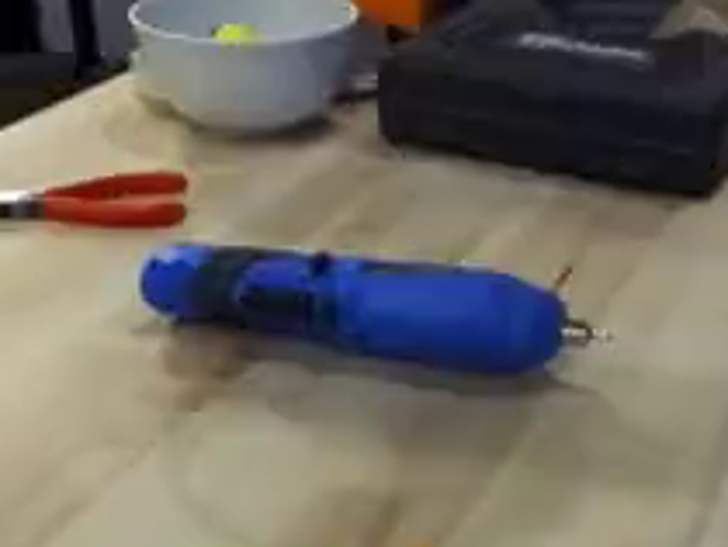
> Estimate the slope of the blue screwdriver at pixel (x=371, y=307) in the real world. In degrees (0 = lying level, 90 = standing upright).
1°
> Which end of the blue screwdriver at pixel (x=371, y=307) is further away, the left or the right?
The left end
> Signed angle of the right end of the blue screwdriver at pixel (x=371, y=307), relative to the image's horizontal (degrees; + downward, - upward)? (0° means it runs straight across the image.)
9
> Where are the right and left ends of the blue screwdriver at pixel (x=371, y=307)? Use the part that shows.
(x=594, y=340) and (x=143, y=272)
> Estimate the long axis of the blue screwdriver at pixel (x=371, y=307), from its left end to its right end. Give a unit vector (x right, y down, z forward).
x=0.93, y=0.13, z=-0.34
